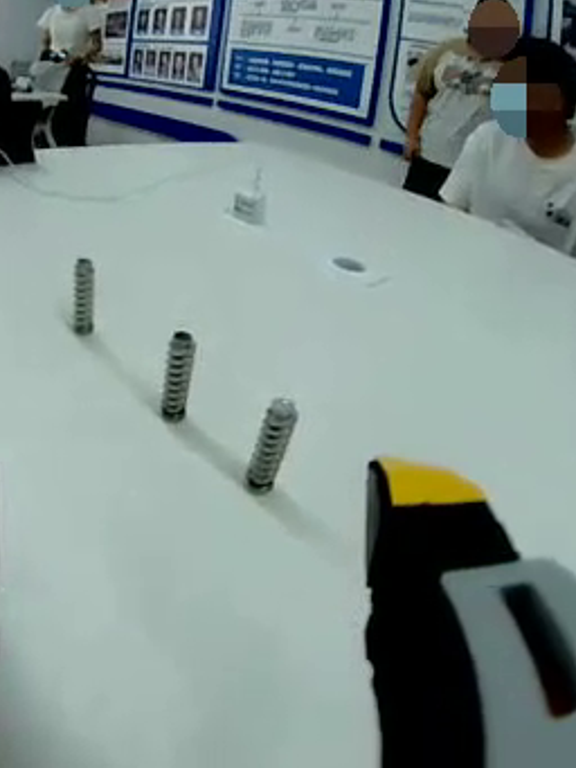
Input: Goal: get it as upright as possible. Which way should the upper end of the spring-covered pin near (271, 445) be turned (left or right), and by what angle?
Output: Turn it left by 1°
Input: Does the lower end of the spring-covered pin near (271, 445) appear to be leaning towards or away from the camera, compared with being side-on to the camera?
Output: Away
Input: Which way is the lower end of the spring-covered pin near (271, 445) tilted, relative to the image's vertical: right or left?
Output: Left
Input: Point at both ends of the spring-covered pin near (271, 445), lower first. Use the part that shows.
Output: (254, 491) and (287, 399)
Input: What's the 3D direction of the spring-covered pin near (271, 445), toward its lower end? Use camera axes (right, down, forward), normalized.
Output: x=-0.24, y=0.78, z=0.57
